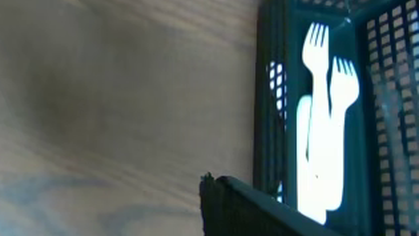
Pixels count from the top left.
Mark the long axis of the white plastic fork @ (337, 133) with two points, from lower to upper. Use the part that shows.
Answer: (326, 209) and (347, 58)
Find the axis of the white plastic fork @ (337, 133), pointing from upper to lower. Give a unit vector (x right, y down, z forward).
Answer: (-0.23, 0.92, -0.31)
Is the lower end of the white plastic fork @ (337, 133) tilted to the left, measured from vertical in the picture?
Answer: Yep.
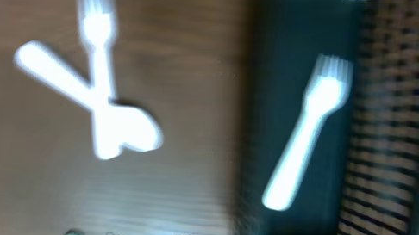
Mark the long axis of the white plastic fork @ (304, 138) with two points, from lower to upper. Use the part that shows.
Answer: (270, 208) and (342, 58)
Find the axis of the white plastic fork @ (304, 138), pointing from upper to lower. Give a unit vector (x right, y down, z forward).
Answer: (-0.37, 0.93, -0.04)
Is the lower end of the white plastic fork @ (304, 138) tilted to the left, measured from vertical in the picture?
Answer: Yep.
